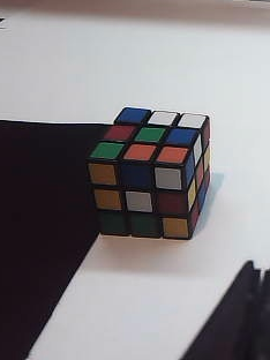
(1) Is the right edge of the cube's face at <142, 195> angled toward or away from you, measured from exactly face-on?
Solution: Toward.
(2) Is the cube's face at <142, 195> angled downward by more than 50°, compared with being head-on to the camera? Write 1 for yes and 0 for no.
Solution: 0
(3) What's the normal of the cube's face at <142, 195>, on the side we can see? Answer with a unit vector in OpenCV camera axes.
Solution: [-0.29, 0.62, -0.73]
